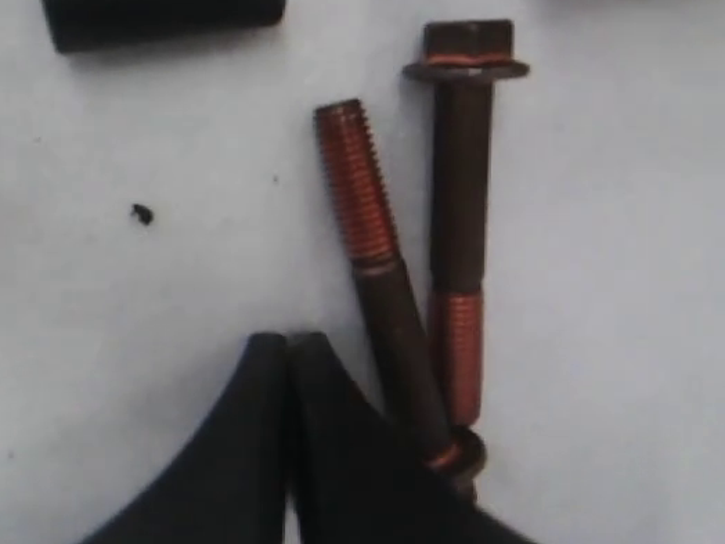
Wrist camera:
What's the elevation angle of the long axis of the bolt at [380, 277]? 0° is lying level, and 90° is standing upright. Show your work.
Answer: Ends: upper [335, 104]; lower [430, 468]
Axis, lower to upper (right, down, forward): [-0.24, -0.91, -0.34]
Up: [0.38, 0.24, -0.89]
Result: 0°
